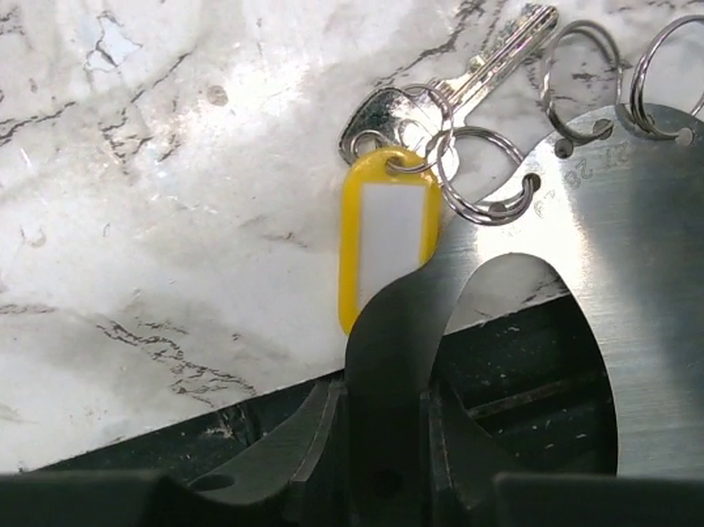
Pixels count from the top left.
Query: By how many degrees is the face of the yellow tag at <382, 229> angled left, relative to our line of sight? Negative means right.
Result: 4
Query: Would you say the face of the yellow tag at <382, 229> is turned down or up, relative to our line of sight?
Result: down
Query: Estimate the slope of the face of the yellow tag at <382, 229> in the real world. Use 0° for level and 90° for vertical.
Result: 1°
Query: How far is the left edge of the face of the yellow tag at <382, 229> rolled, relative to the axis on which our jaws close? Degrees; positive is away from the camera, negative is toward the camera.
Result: 1
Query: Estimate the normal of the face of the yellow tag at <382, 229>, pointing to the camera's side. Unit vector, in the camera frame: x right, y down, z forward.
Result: (-0.13, 0.23, -0.96)
